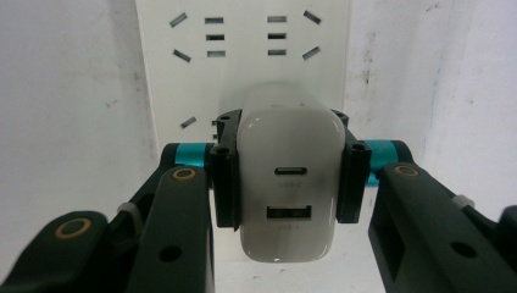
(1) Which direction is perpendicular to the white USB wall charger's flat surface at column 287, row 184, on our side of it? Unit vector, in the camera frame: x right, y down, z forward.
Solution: x=-0.01, y=0.32, z=-0.95
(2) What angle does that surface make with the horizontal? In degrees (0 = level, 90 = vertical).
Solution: 2°.
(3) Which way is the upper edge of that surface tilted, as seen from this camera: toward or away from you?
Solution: Toward me.
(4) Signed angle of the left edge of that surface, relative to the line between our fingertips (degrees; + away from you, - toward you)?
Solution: 1
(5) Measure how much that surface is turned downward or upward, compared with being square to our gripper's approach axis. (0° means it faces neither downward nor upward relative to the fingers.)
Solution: Downward by 1°.
